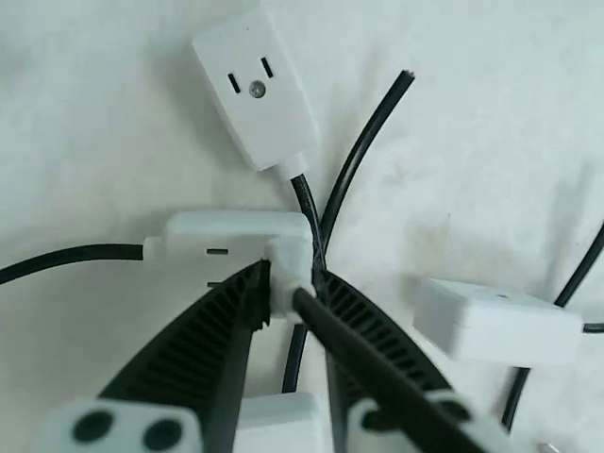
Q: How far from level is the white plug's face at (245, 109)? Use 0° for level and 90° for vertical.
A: 2 degrees
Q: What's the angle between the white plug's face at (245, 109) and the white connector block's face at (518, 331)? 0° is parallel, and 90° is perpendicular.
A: 2 degrees
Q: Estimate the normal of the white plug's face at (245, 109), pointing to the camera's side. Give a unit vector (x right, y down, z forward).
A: (0.10, 0.07, -0.99)
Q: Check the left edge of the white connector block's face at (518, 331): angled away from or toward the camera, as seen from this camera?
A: Toward
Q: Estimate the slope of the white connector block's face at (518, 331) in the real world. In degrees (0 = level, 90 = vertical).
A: 3 degrees
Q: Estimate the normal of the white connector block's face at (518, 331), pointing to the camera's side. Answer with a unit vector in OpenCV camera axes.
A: (0.14, 0.06, -0.99)
